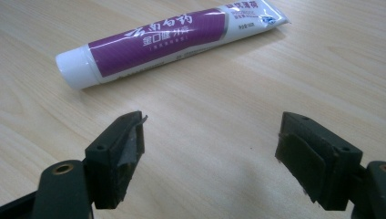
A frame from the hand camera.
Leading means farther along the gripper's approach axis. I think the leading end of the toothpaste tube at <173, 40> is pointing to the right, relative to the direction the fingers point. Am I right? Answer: yes
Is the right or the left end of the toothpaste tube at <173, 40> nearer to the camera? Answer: the left end
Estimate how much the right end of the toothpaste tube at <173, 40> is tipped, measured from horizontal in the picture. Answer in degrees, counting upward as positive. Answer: 17
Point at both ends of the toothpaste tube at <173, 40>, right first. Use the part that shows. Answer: <286, 6> and <61, 74>
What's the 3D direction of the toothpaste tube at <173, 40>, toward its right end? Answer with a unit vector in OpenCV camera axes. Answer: x=0.89, y=-0.37, z=0.27
